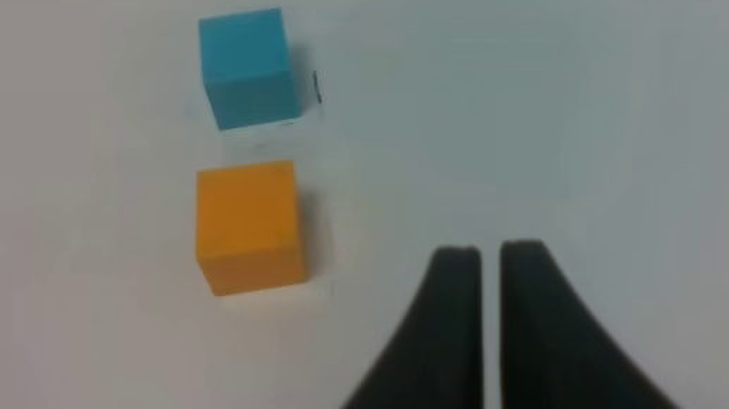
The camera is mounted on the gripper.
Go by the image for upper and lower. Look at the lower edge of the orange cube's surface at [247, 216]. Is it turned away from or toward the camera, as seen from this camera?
Toward
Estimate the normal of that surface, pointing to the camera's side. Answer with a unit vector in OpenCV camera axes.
(-0.05, -0.48, -0.88)
